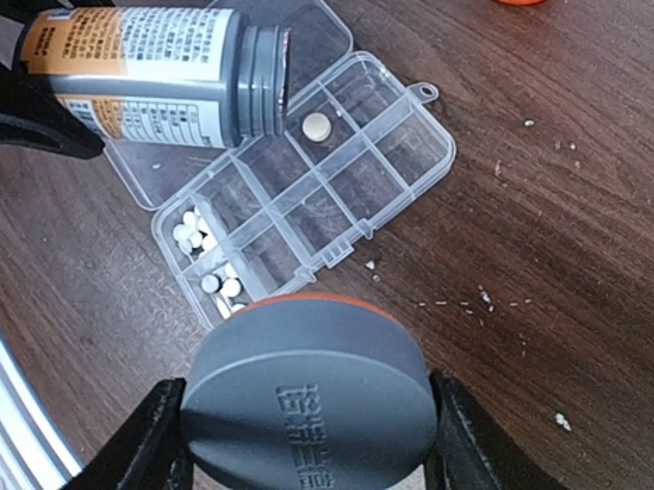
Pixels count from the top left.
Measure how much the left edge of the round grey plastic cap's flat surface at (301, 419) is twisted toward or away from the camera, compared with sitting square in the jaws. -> 0°.
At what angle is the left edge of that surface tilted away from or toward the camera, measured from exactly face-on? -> 0°.
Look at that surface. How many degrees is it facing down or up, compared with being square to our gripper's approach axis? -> 10° up.
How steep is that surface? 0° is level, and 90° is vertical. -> 37°.
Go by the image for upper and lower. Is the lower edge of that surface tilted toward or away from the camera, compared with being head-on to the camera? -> Away.
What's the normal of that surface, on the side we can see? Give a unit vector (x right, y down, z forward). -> (0.05, 0.43, -0.90)
